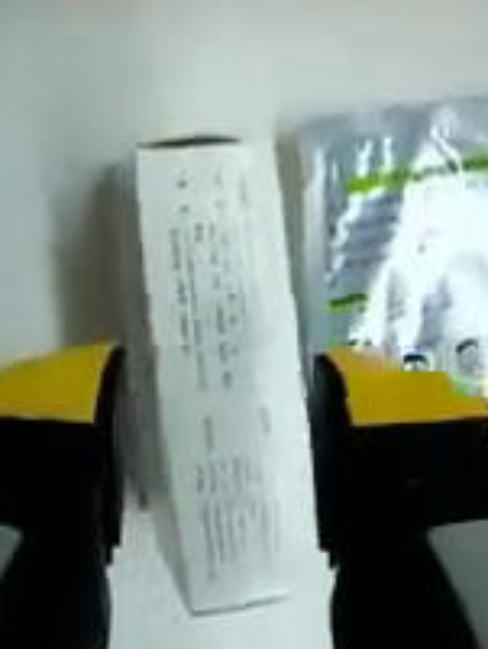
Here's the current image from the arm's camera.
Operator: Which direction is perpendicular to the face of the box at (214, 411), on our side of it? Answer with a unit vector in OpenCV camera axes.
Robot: [0.25, 0.17, -0.95]
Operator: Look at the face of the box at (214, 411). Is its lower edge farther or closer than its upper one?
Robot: Farther
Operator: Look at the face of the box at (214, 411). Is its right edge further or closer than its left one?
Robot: Further
